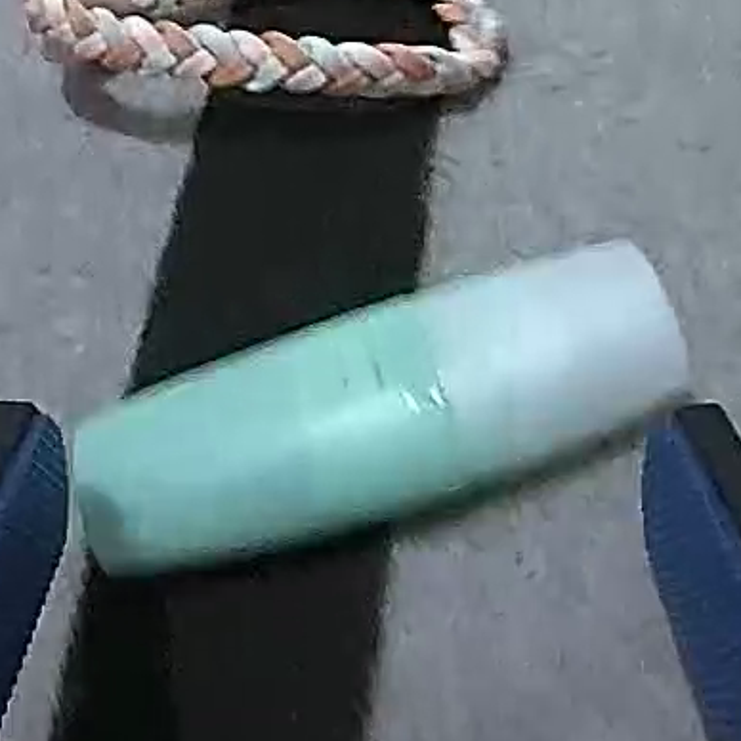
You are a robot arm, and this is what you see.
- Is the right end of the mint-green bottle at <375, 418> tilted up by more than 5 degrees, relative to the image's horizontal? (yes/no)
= Yes
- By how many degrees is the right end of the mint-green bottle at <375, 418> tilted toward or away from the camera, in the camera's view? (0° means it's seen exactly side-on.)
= Toward the camera by 3 degrees
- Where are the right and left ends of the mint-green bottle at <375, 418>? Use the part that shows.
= <673, 311> and <73, 511>
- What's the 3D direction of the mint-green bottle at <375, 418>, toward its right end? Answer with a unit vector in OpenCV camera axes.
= (0.95, -0.32, -0.04)
